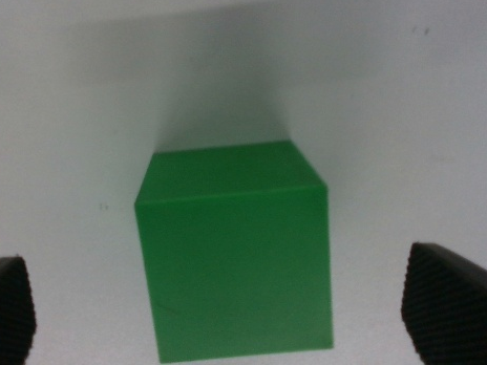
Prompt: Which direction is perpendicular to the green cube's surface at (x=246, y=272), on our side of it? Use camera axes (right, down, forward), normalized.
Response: (0.12, 0.27, -0.95)

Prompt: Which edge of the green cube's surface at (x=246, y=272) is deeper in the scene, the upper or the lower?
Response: lower

